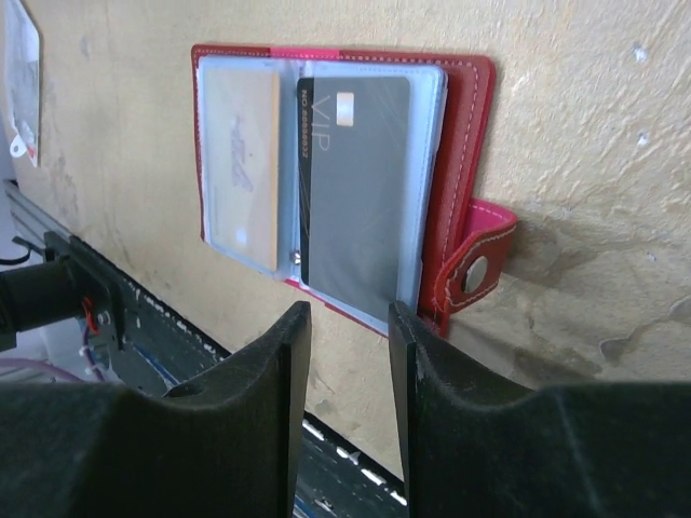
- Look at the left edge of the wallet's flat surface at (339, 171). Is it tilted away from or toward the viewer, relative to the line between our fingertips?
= away
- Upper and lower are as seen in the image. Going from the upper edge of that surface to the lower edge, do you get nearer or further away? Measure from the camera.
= further away
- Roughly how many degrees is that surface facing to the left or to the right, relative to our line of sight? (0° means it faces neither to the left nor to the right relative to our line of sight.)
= left by 44°
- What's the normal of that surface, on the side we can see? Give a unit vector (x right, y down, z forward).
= x=-0.68, y=0.25, z=-0.69
